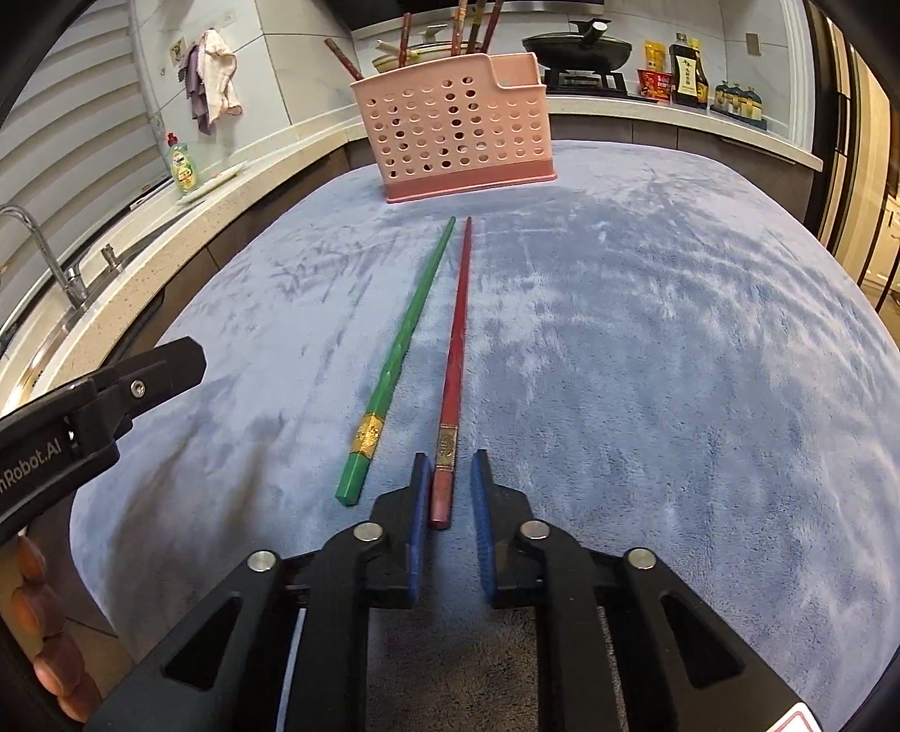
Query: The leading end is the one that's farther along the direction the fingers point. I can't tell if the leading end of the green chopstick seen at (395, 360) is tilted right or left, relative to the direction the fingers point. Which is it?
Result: Right.
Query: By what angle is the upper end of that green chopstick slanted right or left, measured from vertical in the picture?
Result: 21° right.
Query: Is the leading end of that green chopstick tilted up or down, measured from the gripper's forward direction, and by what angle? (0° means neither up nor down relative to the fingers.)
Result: 35° up.
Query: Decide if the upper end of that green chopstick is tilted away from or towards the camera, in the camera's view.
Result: Away.
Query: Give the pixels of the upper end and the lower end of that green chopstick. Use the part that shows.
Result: (453, 217) and (344, 505)
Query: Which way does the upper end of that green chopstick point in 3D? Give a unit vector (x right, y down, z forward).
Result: [0.17, -0.73, 0.66]
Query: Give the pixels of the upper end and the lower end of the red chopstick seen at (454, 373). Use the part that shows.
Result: (469, 217) and (438, 529)
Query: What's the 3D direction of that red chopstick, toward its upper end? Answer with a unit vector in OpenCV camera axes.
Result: [0.08, -0.73, 0.68]
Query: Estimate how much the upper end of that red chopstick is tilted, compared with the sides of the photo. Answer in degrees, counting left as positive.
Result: -6
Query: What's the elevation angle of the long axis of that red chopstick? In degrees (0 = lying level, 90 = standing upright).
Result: 1°.
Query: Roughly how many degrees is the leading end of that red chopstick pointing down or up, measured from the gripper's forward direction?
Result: 34° up.
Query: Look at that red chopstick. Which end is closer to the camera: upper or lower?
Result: Lower.
